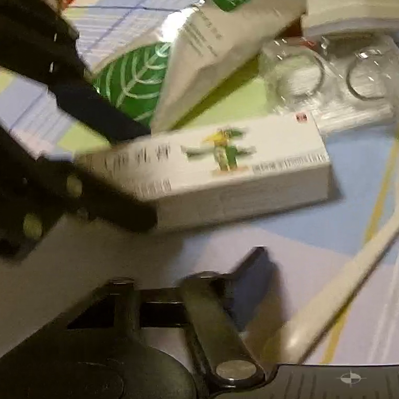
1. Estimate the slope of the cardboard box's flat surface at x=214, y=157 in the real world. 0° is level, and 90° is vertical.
4 degrees.
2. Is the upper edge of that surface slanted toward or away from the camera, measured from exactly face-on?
Away from the camera.
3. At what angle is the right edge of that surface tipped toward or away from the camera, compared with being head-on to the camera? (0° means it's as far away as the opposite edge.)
Toward the camera by 14 degrees.
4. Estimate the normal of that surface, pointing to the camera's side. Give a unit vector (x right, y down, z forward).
(-0.24, -0.54, -0.81)
